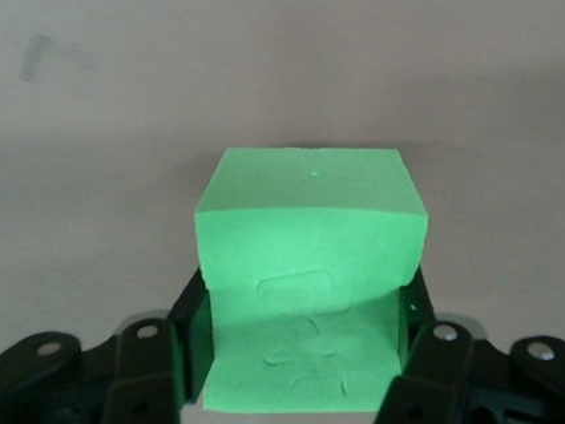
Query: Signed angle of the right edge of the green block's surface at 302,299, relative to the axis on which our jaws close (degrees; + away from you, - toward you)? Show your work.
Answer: Normal (right, down, forward): x=-0.05, y=0.33, z=-0.94
Line between the fingertips: x=0.99, y=-0.01, z=-0.12
Result: 4
